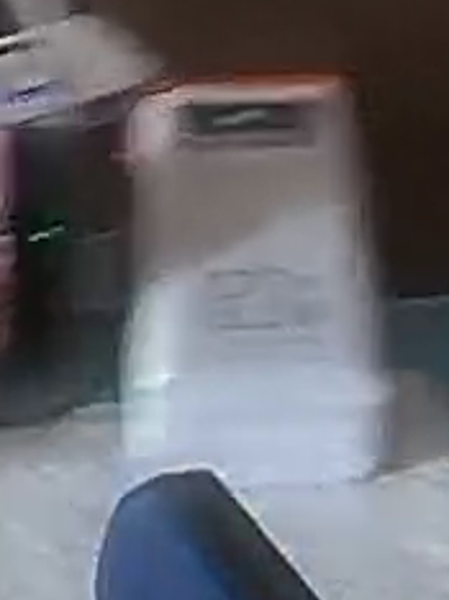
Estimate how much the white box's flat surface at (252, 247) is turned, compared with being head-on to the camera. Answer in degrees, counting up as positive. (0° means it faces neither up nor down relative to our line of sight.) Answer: 54
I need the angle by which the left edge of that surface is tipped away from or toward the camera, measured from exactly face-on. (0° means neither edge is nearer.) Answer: Toward the camera by 4°
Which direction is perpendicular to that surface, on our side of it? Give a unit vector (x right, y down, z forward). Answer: [0.03, -0.79, -0.62]
